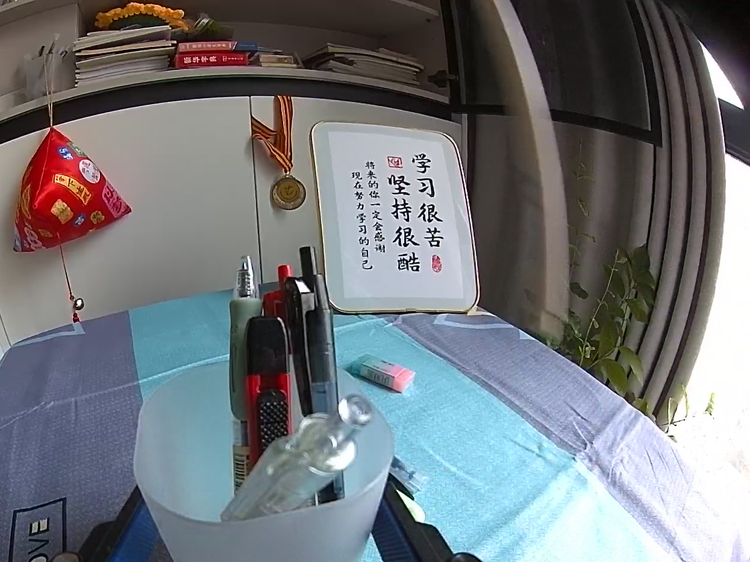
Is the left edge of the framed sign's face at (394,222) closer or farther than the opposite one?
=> closer
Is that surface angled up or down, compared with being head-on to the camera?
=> up
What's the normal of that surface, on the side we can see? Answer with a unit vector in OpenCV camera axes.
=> (0.28, -0.14, -0.95)
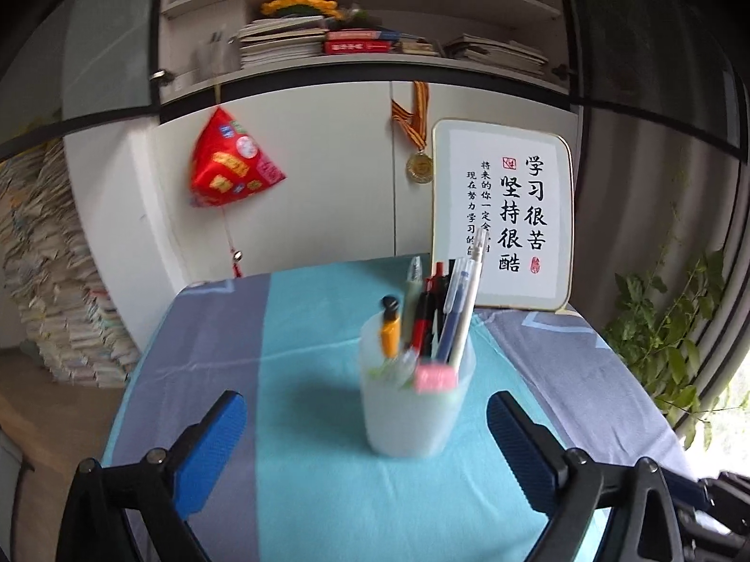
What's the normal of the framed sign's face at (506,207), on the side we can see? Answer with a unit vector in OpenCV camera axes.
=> (-0.14, 0.10, -0.98)
